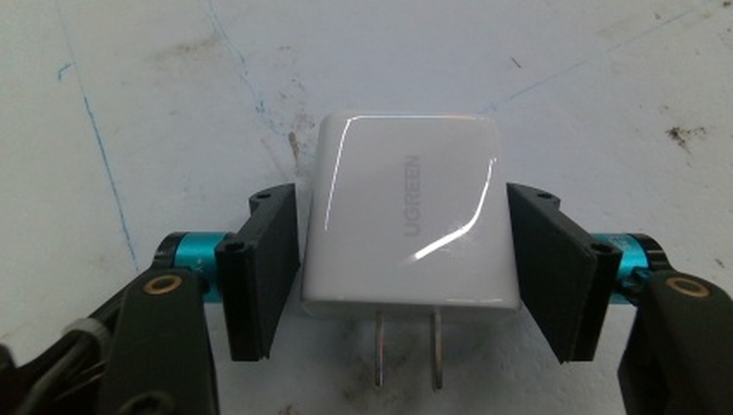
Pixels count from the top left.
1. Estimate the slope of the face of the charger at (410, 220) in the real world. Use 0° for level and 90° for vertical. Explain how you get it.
Normal (right, down, forward): (0.00, -0.38, -0.92)
Up: (-0.02, -0.41, -0.91)
Result: 2°.
